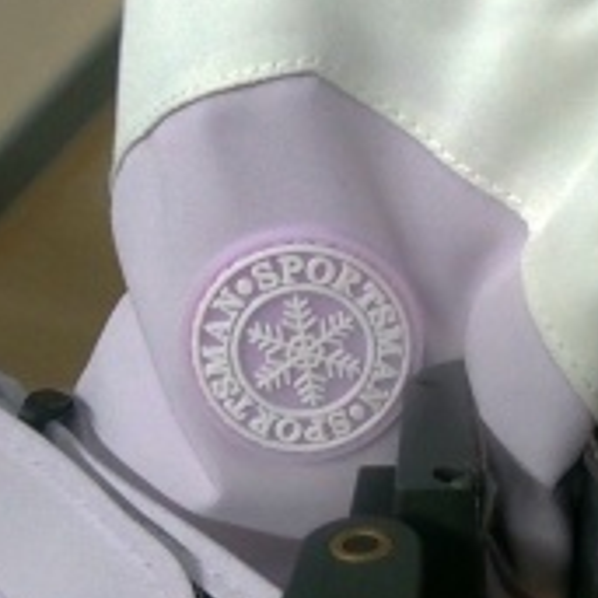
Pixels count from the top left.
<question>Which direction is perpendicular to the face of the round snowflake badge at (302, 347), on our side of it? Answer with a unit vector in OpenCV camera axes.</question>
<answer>[-0.15, 0.19, -0.97]</answer>
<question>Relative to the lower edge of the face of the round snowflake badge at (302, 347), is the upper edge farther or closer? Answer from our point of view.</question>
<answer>Closer.</answer>
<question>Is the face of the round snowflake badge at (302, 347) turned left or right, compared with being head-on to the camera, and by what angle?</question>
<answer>9° left.</answer>
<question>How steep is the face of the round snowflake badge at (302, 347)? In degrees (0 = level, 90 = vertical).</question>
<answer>52°.</answer>
